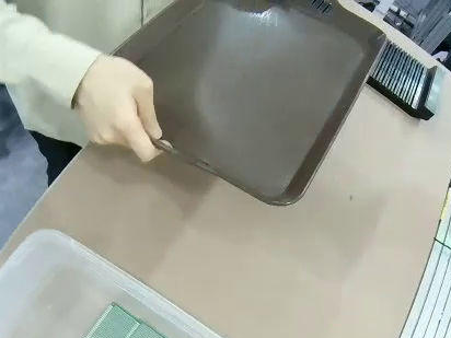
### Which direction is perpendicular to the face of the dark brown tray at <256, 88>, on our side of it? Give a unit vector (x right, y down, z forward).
(0.13, -0.49, -0.86)

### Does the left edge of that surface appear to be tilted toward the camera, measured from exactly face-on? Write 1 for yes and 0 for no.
1

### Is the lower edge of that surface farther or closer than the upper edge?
Closer.

